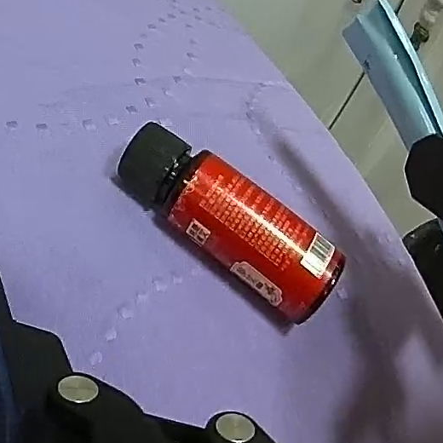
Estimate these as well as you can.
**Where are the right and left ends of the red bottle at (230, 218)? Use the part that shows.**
(325, 299) and (129, 142)

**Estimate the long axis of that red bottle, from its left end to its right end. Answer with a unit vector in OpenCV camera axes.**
[0.80, 0.60, -0.08]

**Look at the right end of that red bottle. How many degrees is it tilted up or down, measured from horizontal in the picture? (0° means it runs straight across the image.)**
Down by 39°.

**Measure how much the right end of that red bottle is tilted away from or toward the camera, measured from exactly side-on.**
Toward by 4°.

